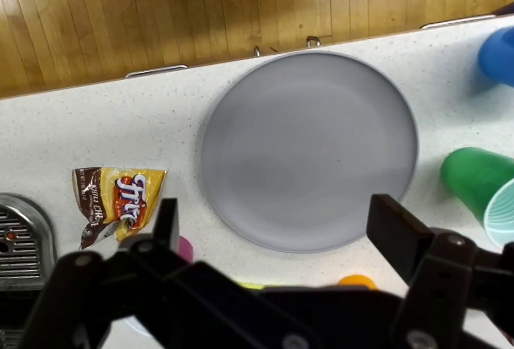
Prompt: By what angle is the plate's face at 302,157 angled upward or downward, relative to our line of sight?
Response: 17 degrees down.

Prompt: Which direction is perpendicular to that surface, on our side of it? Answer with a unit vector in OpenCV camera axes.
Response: x=0.02, y=0.34, z=-0.94

